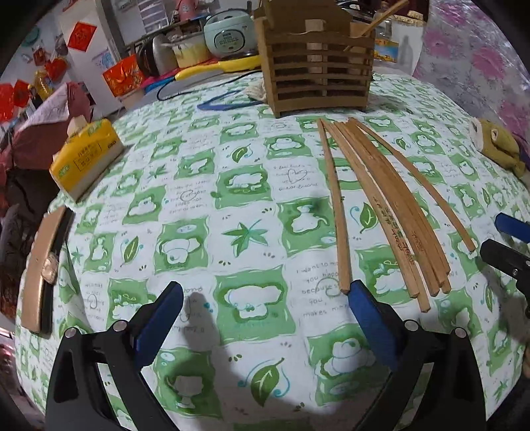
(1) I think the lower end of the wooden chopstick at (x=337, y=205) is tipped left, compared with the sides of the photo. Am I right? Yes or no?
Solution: No.
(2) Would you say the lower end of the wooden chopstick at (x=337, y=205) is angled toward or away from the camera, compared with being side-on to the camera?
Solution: Toward.
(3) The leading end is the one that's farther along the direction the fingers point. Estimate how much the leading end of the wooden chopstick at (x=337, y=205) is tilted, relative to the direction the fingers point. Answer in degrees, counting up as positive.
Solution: 42
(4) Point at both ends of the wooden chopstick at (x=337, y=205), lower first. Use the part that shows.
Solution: (x=346, y=293) and (x=319, y=119)
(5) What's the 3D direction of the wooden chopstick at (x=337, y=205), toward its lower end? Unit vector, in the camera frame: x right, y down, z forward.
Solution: [-0.09, 0.80, -0.59]
